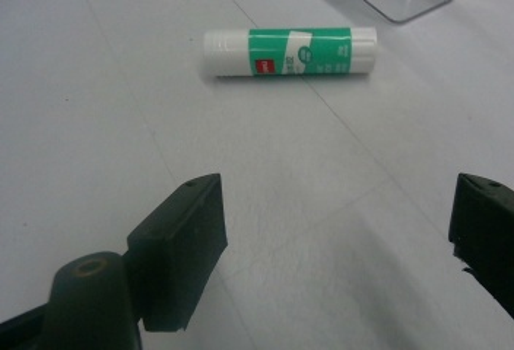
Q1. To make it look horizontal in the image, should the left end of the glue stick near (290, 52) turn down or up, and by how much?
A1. Turn it 1 degree up.

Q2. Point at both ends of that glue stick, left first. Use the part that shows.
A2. (203, 54) and (375, 51)

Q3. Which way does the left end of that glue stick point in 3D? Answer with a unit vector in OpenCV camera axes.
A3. x=-0.98, y=0.01, z=0.17

